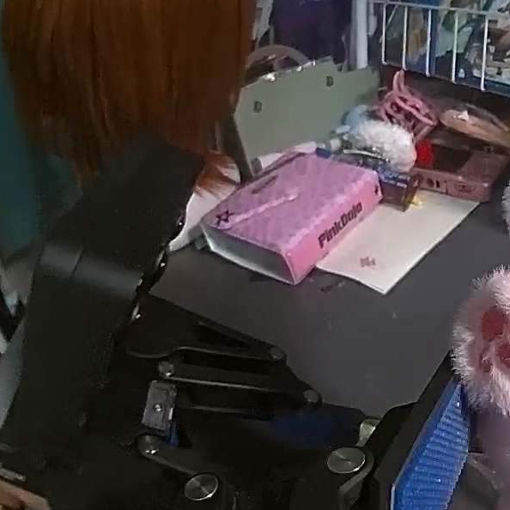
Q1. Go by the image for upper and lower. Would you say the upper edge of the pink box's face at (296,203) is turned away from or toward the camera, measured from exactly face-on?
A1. away

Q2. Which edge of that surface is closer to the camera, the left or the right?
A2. right

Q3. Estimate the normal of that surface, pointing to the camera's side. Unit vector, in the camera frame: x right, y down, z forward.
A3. [-0.23, -0.76, -0.61]

